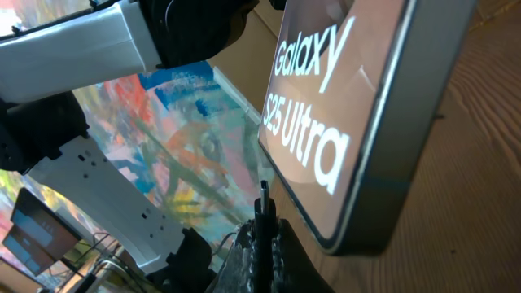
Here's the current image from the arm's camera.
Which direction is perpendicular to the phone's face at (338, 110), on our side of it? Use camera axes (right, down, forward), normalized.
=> x=-0.97, y=-0.17, z=-0.19
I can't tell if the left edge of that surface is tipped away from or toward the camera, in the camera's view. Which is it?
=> Away.
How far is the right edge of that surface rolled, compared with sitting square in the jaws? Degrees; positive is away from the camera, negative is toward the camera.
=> -75
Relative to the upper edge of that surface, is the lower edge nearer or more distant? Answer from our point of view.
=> Nearer.
